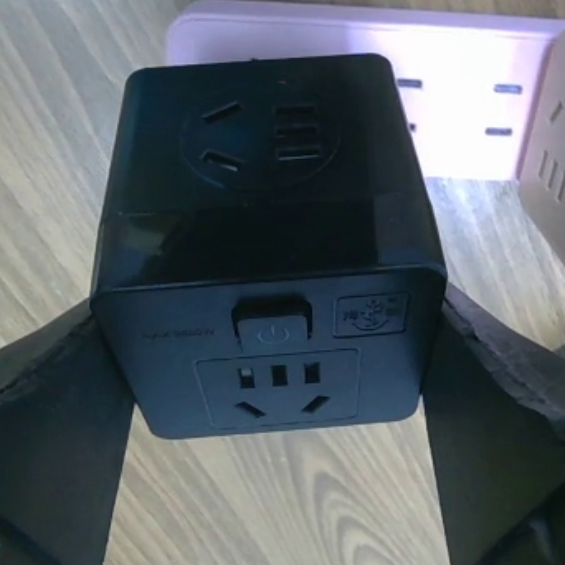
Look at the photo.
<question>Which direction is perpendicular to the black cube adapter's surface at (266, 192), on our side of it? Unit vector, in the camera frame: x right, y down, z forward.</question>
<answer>x=-0.06, y=-0.54, z=-0.84</answer>
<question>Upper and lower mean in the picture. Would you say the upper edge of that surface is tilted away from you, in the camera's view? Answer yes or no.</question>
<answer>yes</answer>
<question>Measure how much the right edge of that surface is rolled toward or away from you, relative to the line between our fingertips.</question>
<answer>toward by 1 degree</answer>
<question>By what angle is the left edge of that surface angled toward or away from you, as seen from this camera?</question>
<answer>away by 6 degrees</answer>
